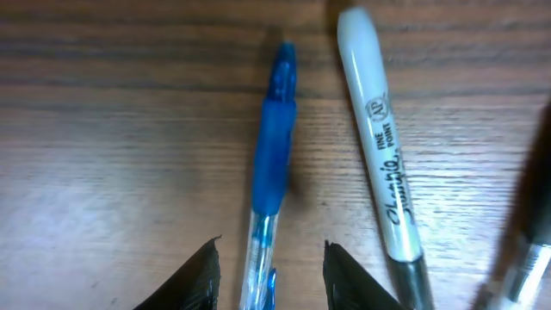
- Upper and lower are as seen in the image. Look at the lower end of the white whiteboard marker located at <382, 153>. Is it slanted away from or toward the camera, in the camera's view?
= away
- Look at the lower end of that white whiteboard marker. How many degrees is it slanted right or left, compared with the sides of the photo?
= right by 13°
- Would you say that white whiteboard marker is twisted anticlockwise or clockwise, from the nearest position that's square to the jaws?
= anticlockwise
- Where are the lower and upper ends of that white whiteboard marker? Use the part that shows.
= <418, 309> and <348, 9>
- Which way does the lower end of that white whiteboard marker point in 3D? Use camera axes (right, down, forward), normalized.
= x=0.32, y=0.89, z=0.31
